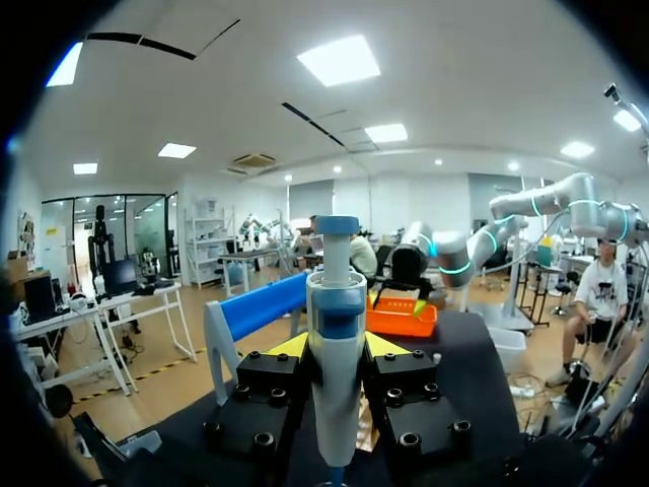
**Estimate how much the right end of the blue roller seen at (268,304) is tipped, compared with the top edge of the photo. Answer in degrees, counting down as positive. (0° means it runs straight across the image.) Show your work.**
Ends: right (311,283); left (225,325)
Result: -26

